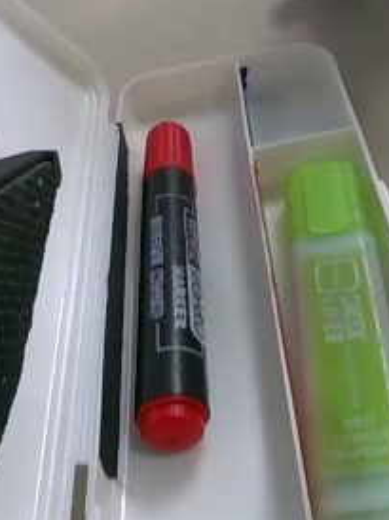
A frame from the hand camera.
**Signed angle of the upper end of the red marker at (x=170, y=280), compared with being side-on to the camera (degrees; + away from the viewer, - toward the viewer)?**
44

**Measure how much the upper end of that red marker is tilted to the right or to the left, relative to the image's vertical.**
to the left by 1°

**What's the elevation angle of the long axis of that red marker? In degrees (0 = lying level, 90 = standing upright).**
1°

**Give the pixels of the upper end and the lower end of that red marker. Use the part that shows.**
(x=167, y=122) and (x=173, y=451)

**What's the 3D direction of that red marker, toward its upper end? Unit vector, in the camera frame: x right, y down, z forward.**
[-0.04, -0.73, 0.68]

